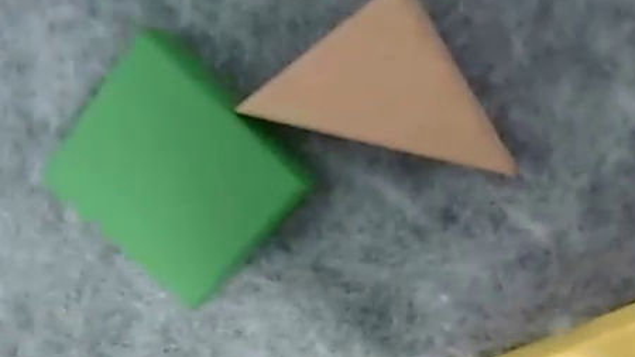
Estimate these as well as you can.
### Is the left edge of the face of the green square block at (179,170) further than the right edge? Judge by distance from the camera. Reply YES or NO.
YES

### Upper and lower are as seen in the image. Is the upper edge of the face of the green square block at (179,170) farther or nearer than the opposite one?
Nearer.

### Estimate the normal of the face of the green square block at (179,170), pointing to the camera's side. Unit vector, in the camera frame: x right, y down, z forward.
(-0.30, 0.22, -0.93)

